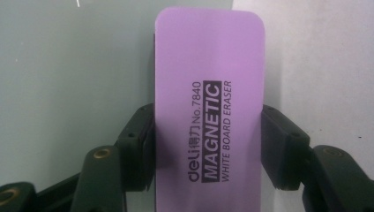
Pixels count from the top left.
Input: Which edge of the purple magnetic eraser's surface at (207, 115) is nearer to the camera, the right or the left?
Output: left
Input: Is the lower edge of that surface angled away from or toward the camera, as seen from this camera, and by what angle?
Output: 3° away
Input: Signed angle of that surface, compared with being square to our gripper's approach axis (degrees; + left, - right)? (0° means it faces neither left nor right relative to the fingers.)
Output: -7
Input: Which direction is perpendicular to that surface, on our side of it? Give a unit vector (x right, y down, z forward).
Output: [0.11, 0.00, -0.99]
